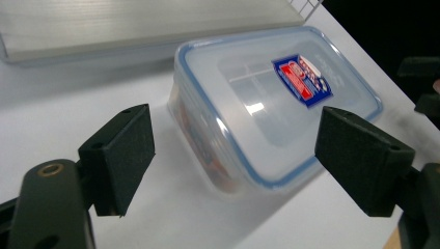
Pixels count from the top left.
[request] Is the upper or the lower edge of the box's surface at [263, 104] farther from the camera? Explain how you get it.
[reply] Normal (right, down, forward): x=0.33, y=-0.46, z=-0.83
Result: upper
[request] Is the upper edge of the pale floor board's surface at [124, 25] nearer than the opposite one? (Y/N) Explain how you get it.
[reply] Normal (right, down, forward): x=0.36, y=-0.47, z=-0.81
Result: N
